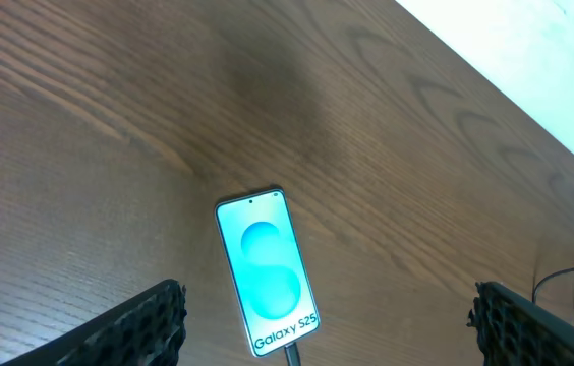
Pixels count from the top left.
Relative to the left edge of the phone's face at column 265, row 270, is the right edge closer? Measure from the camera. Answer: no
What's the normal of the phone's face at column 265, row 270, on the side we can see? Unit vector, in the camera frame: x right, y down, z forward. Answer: [0.34, -0.15, -0.93]
